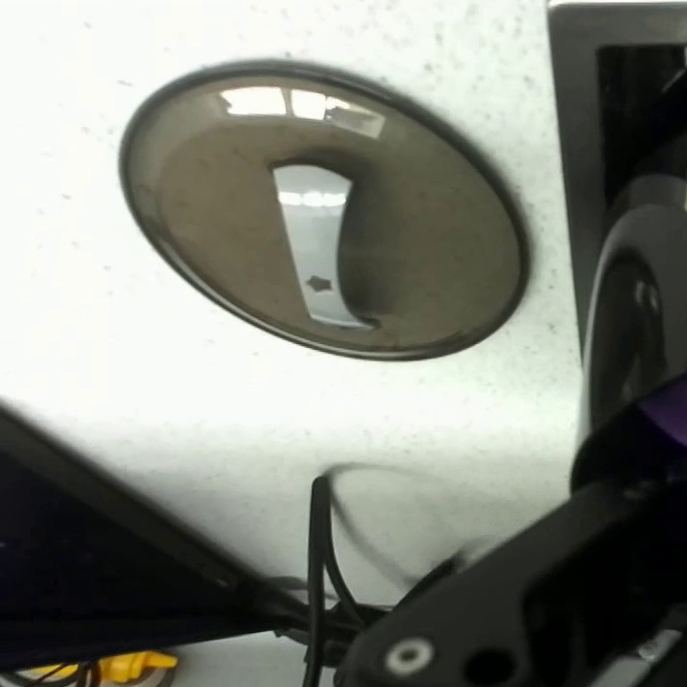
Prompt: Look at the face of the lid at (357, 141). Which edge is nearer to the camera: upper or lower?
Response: The upper edge.

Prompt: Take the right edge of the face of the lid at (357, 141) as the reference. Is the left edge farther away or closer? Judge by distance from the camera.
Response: Farther away.

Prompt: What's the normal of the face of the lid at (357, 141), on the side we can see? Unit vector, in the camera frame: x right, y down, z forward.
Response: [-0.26, 0.79, -0.55]

